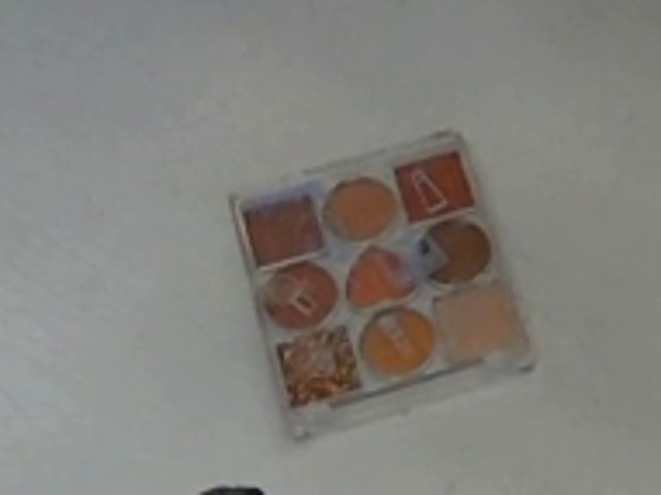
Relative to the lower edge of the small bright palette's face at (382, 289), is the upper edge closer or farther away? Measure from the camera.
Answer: farther away
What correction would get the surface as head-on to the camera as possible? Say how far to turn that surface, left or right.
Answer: turn it 13° right
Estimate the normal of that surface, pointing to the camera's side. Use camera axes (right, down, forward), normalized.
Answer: [-0.24, -0.42, -0.87]
